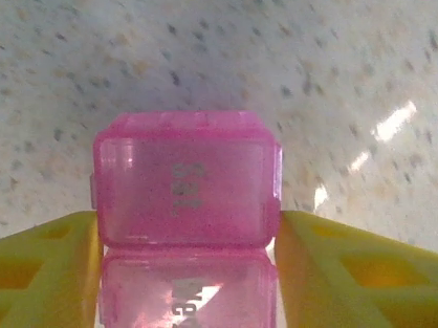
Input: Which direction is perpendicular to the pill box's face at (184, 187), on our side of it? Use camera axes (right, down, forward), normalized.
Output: [0.10, 0.21, -0.97]
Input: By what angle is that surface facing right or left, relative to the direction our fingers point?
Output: 2 degrees right
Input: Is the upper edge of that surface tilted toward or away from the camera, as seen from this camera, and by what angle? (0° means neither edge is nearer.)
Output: 15 degrees toward
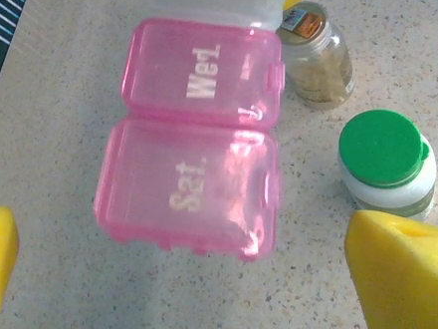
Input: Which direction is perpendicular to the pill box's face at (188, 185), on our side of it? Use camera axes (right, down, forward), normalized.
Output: [0.10, -0.28, -0.95]
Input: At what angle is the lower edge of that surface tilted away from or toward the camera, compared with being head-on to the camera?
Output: 13 degrees toward
